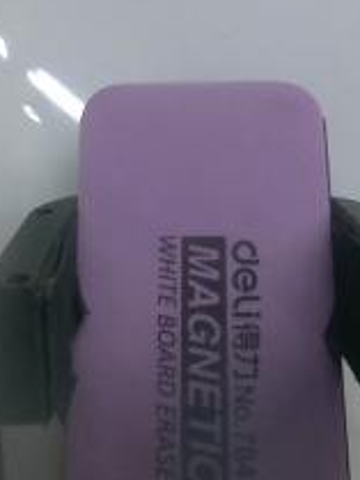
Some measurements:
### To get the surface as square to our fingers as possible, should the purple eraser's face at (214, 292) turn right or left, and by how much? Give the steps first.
Normal (right, down, forward): [0.00, -0.06, -1.00]
Fingers: [-0.05, -0.38, 0.93]
Result: Turn it right by 3°.

